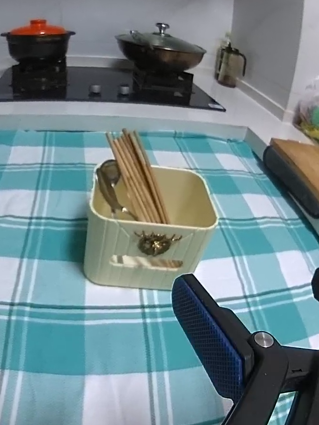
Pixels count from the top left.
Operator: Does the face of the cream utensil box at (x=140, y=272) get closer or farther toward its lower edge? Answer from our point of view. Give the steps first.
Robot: Normal (right, down, forward): (0.10, 0.65, -0.75)
Result: farther
